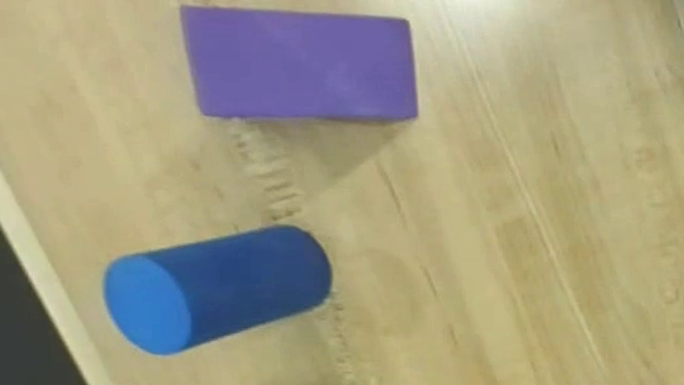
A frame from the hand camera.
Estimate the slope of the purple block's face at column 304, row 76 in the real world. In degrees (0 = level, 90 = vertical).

45 deg.

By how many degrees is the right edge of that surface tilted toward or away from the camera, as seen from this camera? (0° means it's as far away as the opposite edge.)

6 deg away.

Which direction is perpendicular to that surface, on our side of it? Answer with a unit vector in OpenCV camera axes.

[0.12, 0.06, -0.99]

